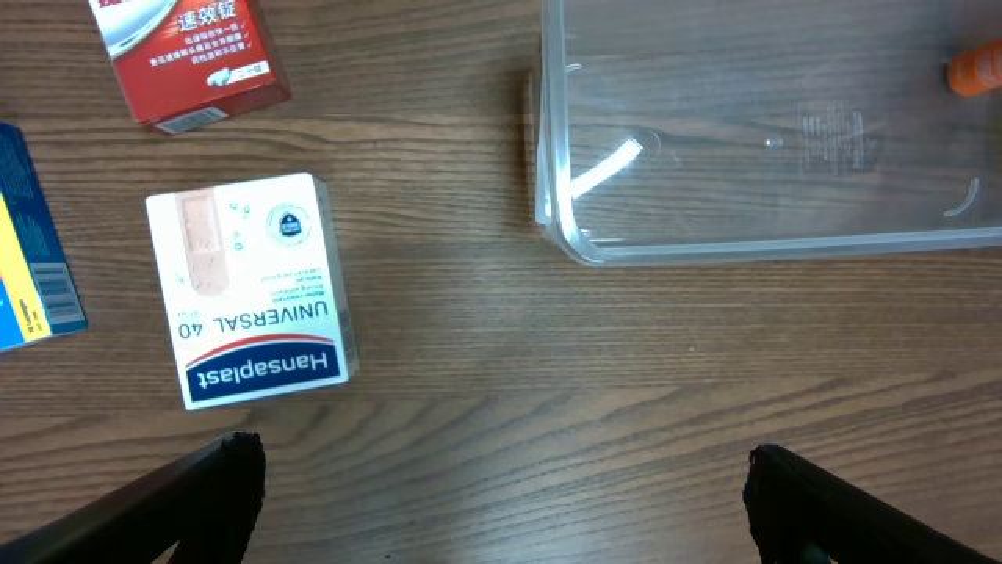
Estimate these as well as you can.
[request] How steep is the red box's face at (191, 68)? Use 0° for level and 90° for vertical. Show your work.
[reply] Normal (right, down, forward): (0.08, 0.07, -0.99)
Up: (0.10, 0.04, -0.99)
Result: 2°
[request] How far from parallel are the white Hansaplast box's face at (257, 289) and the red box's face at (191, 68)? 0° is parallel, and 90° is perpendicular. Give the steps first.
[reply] Normal (right, down, forward): (0.11, 0.03, -0.99)
Other normal: (0.08, 0.07, -0.99)
Result: 3°
